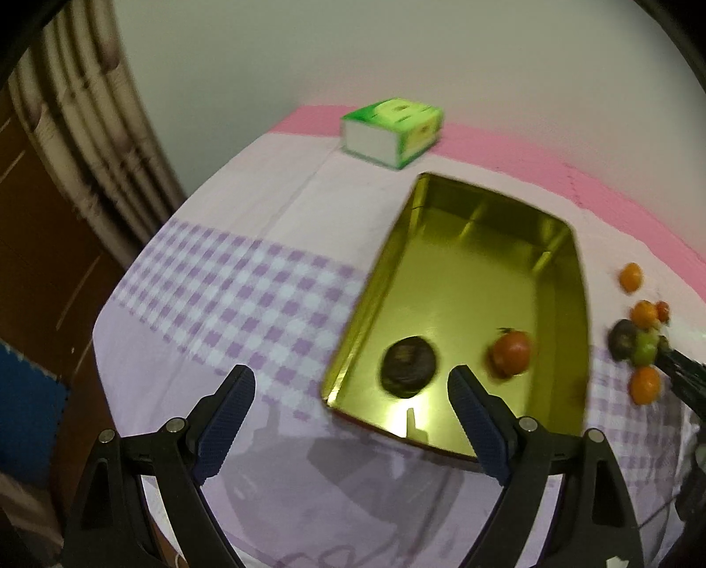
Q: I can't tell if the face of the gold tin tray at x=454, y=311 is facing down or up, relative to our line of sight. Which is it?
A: Up.
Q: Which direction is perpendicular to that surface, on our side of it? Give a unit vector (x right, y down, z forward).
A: (-0.04, -0.55, -0.83)
